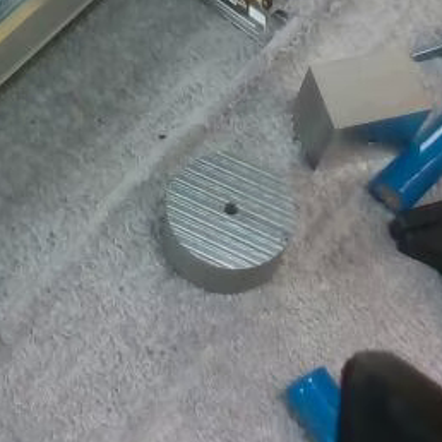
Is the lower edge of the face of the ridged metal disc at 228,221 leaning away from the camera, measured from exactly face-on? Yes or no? no
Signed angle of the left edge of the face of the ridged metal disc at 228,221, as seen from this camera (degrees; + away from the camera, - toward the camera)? -6
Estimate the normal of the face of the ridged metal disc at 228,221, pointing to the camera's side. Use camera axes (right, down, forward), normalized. x=0.09, y=-0.36, z=-0.93
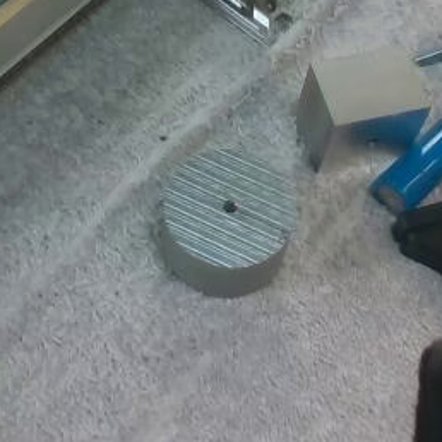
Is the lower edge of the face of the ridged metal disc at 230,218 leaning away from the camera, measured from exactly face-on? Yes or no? no
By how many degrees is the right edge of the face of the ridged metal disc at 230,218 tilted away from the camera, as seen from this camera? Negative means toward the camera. 6
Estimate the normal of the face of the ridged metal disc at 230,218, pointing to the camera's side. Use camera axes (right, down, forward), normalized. x=0.08, y=-0.41, z=-0.91
